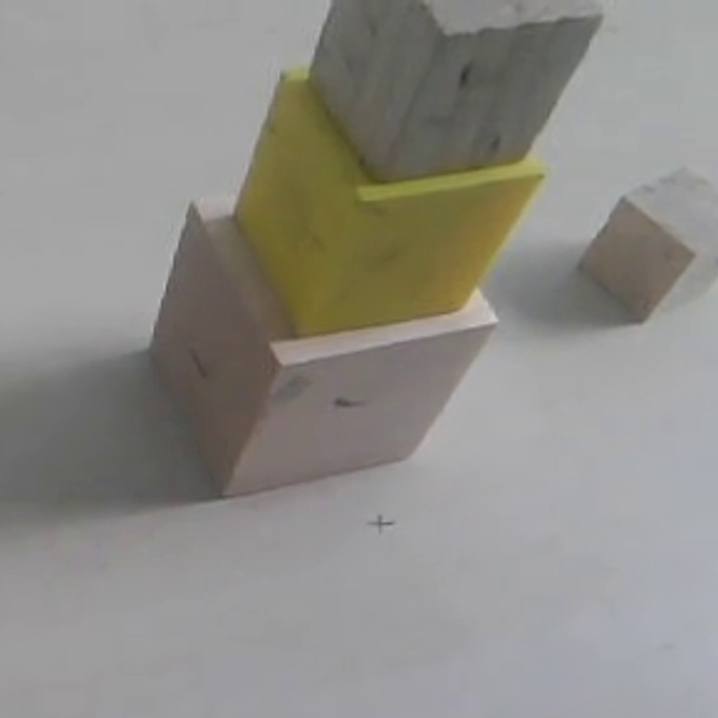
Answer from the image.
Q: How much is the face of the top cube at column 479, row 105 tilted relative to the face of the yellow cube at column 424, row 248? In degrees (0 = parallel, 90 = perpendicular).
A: 0°.
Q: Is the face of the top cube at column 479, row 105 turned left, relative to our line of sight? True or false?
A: False.
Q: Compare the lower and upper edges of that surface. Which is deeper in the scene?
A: The lower edge.
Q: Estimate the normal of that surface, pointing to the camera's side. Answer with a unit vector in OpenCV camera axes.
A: x=0.40, y=0.74, z=-0.54
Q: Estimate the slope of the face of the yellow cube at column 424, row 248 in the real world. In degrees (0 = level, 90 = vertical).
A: 89°.
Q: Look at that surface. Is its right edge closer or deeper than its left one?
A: Deeper.
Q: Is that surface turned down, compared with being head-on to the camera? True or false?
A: True.
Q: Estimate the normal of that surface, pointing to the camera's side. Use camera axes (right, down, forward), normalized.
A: x=0.40, y=0.74, z=-0.54
